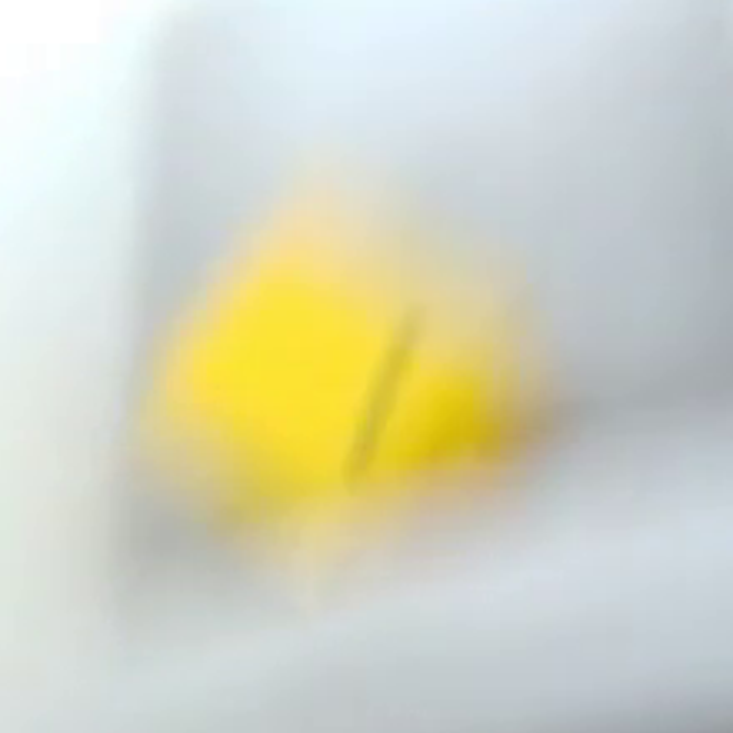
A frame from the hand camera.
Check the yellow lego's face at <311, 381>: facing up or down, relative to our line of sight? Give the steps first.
Normal (right, down, forward): (-0.33, -0.48, -0.81)
Result: up
